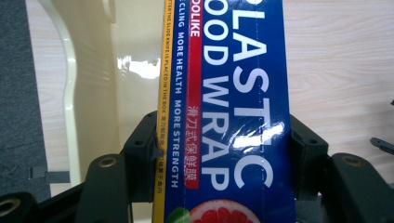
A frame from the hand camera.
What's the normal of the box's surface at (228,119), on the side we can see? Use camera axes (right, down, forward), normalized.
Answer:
[0.04, -0.21, -0.98]
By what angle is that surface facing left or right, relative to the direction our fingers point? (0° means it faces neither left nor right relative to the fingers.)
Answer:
2° right.
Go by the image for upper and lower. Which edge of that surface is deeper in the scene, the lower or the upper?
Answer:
The upper edge.
